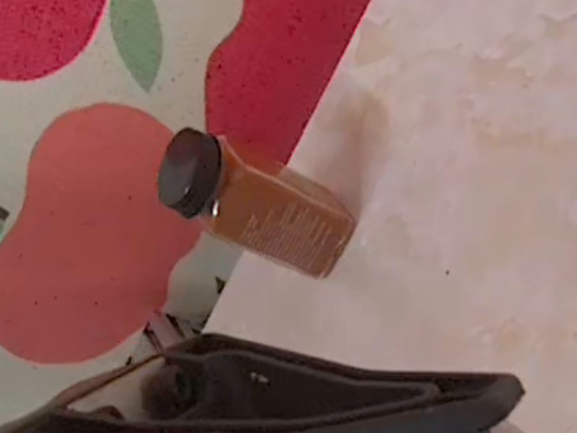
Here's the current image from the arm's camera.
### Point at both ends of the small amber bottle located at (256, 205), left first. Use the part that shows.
(163, 158) and (345, 249)

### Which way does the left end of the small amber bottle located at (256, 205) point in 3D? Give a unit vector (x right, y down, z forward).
x=-0.78, y=-0.35, z=-0.52

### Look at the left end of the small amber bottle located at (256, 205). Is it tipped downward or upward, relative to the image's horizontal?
upward

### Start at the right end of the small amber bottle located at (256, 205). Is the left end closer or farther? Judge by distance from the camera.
closer

